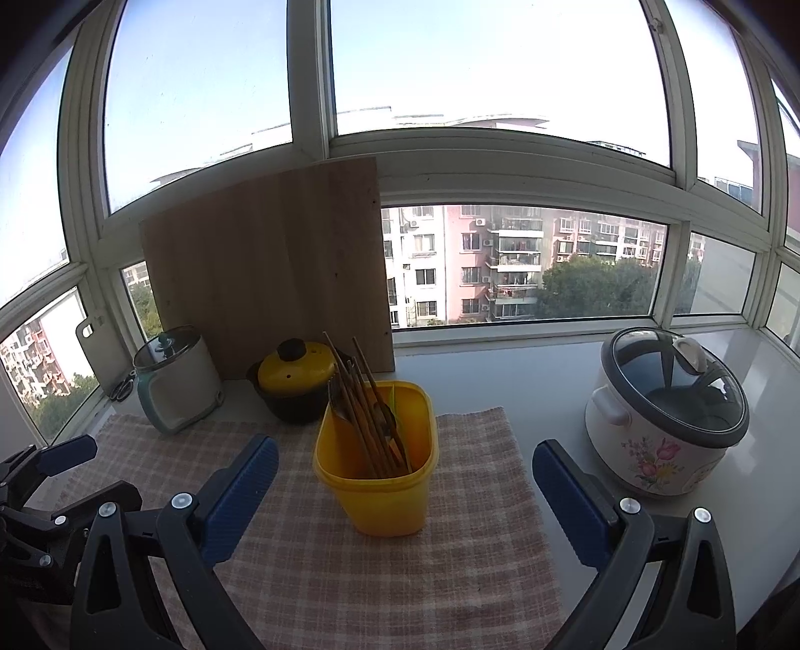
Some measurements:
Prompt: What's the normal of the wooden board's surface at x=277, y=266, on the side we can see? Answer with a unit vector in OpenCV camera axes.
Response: (0.00, 0.37, -0.93)

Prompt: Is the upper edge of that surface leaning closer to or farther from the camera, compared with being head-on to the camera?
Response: closer

